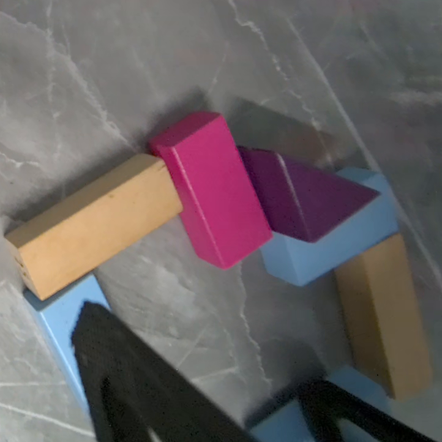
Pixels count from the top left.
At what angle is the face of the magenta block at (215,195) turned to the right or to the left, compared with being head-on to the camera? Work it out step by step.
Normal (right, down, forward): x=0.70, y=0.25, z=-0.67
Result: 45 deg right
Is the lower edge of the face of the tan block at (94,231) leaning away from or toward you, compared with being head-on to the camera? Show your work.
Normal (right, down, forward): x=0.71, y=0.22, z=-0.66
Result: Away
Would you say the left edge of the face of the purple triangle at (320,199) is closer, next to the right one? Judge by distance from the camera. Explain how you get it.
Normal (right, down, forward): x=0.72, y=0.24, z=-0.66
Result: Yes
